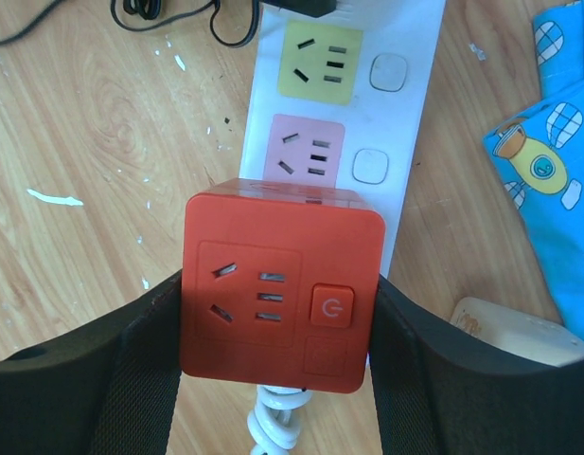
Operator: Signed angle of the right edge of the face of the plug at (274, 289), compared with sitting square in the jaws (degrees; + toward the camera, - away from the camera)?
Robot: 1
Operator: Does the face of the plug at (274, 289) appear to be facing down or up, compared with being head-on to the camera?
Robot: down
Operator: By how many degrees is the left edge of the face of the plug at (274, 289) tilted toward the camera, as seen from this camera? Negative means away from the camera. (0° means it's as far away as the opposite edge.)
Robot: -4
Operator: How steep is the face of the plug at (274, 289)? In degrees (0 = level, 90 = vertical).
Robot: 4°
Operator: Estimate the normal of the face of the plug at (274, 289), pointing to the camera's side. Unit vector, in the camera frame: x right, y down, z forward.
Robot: [-0.03, 0.18, -0.98]
